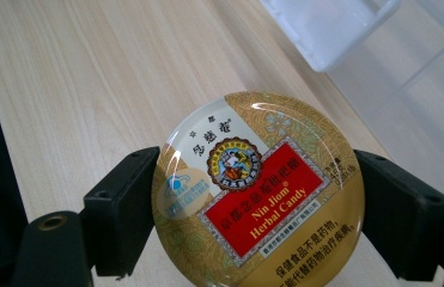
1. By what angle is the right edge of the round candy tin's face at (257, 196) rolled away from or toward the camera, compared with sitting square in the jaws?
toward the camera by 2°
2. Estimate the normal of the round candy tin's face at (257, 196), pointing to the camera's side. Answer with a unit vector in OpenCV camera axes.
(-0.04, -0.22, -0.98)
